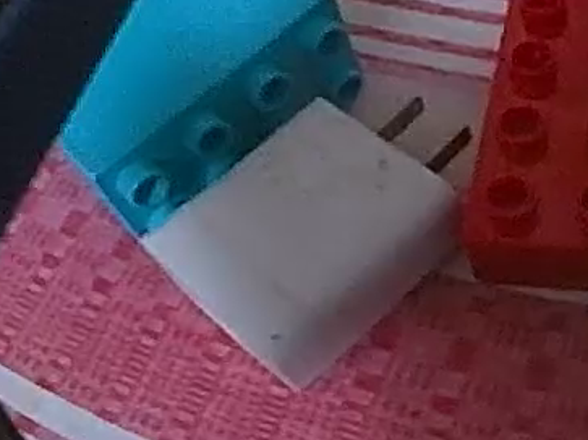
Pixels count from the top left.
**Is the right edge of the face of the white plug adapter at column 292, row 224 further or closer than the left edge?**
closer

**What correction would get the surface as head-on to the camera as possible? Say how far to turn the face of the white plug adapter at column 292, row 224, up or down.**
turn it 27° down

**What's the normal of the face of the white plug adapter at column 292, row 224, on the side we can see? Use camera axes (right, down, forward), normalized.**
x=-0.23, y=-0.45, z=-0.87

